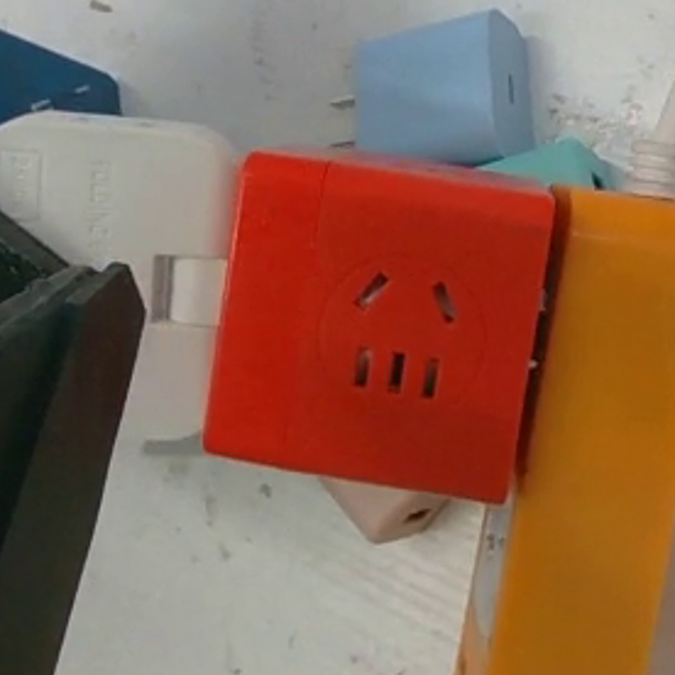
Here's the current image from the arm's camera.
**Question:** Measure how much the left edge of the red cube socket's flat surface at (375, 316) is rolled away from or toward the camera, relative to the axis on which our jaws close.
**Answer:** away by 2 degrees

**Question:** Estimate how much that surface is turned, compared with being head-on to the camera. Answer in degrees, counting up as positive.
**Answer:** -10

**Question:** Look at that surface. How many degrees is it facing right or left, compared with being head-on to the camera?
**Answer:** left by 6 degrees

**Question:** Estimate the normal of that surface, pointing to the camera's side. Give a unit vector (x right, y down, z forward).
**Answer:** [-0.14, 0.20, -0.97]

